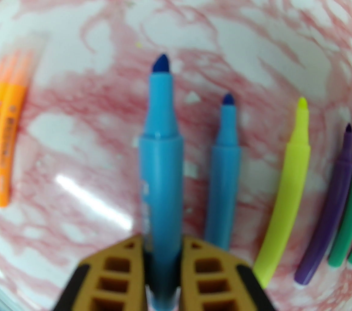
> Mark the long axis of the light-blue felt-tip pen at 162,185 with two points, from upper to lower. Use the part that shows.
159,54 and 165,310
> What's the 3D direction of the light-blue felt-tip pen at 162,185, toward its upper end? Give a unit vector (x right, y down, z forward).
(-0.01, -0.98, -0.19)
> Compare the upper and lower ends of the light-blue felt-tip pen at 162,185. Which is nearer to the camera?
the upper end
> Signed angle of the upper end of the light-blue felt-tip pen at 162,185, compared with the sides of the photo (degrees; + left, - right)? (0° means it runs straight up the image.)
1
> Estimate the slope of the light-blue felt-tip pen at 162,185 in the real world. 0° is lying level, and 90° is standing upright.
5 deg
